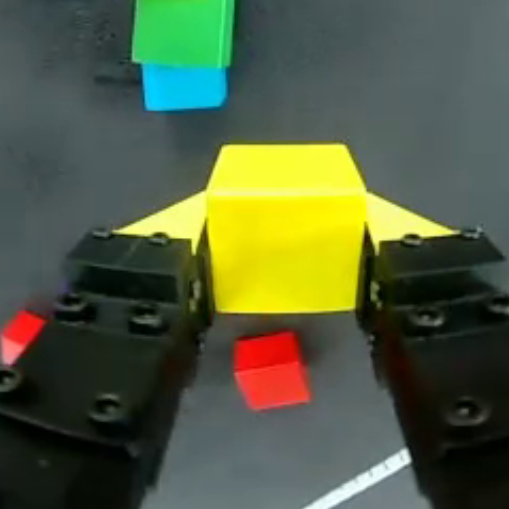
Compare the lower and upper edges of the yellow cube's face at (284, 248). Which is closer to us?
upper
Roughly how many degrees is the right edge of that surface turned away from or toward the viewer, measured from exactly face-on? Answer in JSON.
{"direction": "toward", "degrees": 1}
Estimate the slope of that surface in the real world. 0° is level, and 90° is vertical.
5 deg
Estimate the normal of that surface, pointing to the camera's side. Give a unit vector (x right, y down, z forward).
x=-0.08, y=0.49, z=-0.87
